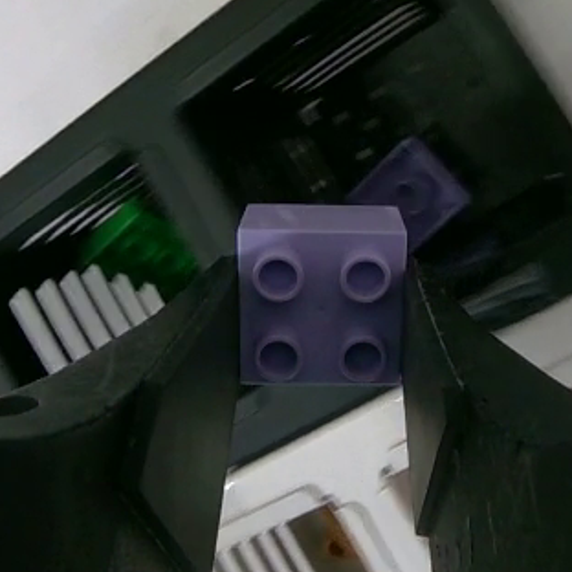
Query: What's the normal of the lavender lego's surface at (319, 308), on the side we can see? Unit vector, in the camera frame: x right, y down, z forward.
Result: (-0.05, 0.31, -0.95)
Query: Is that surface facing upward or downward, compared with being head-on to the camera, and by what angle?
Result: Down by 20°.
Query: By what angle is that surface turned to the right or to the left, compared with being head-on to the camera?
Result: 0°.
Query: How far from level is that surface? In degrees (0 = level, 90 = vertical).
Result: 18°.
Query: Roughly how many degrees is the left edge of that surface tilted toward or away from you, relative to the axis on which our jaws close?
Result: Toward by 3°.
